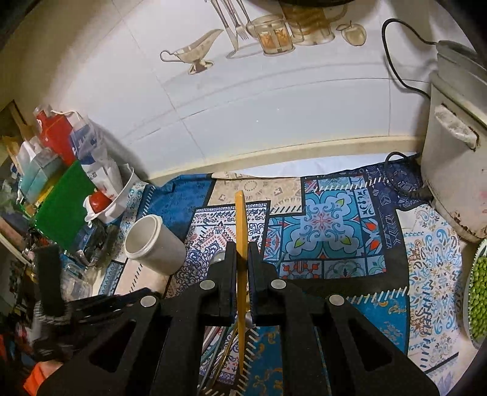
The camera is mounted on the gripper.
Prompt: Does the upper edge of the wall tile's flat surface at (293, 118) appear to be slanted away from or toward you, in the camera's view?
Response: toward

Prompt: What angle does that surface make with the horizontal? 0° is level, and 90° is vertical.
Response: 89 deg

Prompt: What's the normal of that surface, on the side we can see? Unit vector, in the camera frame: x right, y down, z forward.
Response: x=-0.19, y=0.75, z=-0.64

